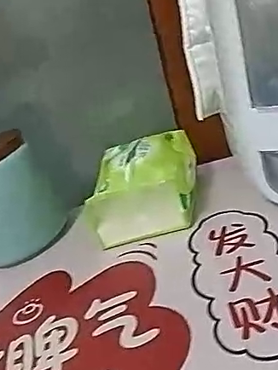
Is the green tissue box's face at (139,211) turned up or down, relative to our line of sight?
Down

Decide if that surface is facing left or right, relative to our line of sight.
Left

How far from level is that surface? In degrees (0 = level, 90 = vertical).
84°

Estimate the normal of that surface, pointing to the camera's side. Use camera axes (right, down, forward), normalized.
(-0.16, 0.36, -0.92)

